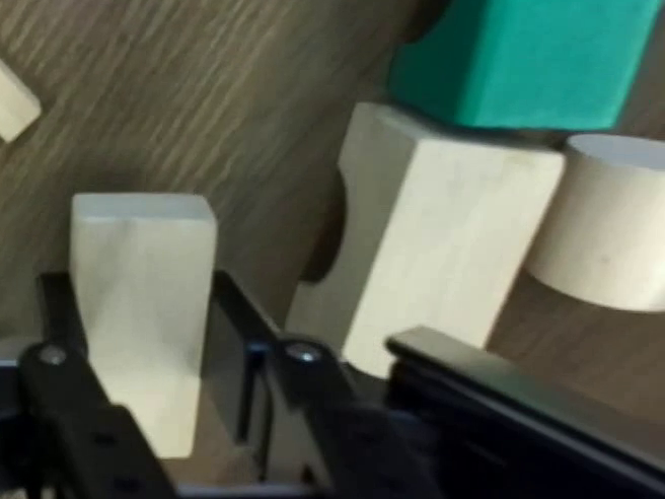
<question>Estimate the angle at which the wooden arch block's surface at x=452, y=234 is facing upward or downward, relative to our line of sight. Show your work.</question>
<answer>Normal (right, down, forward): [0.32, 0.43, -0.85]
Result: Down by 27°</answer>
